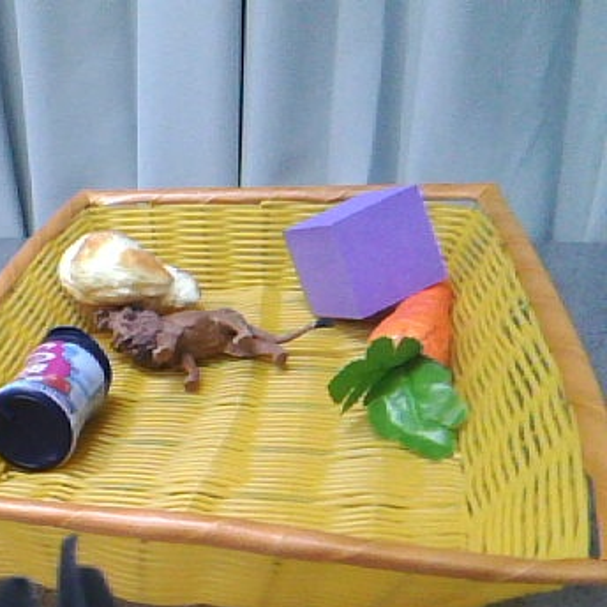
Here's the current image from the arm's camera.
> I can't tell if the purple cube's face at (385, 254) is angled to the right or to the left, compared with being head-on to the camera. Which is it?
To the right.
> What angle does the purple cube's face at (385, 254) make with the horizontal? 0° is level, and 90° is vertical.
69°.
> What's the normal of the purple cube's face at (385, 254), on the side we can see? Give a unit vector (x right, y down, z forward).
[0.47, 0.01, -0.88]
